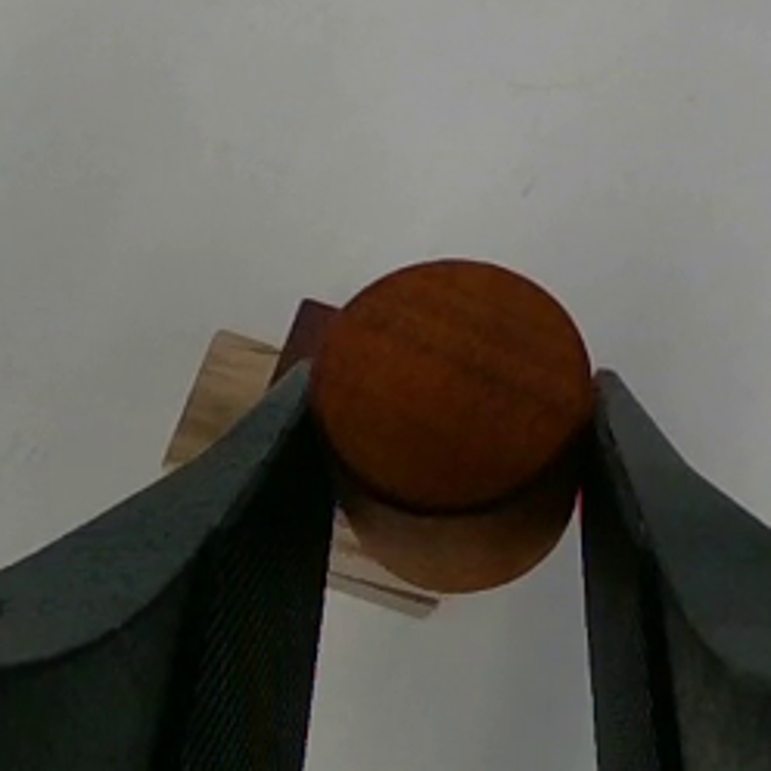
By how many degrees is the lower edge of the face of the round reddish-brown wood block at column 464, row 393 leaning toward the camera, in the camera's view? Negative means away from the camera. 29
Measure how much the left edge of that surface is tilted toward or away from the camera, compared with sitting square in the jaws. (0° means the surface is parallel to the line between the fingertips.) Toward the camera by 4 degrees.
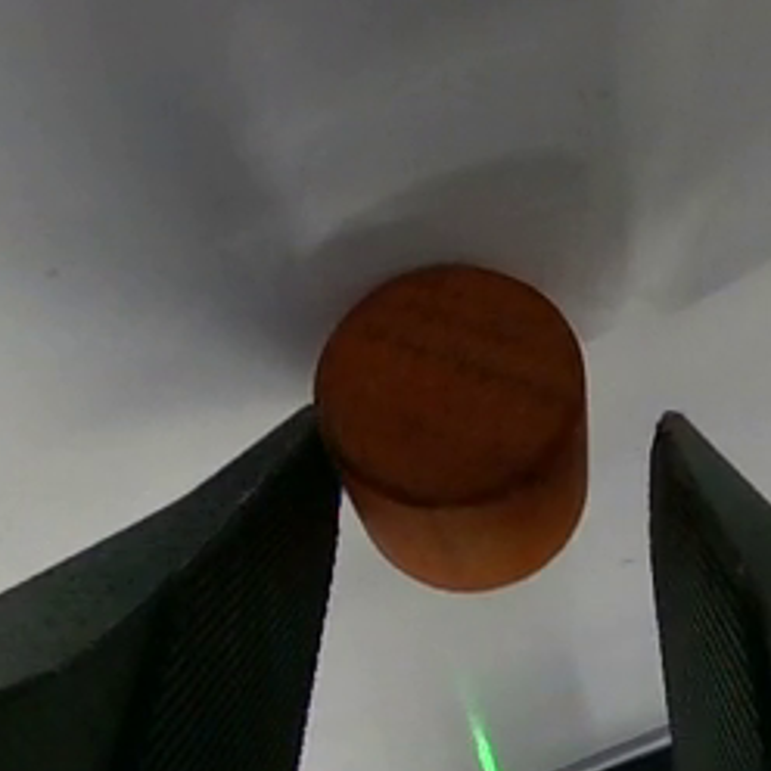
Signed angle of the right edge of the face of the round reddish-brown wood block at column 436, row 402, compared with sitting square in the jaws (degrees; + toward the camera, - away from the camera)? -2
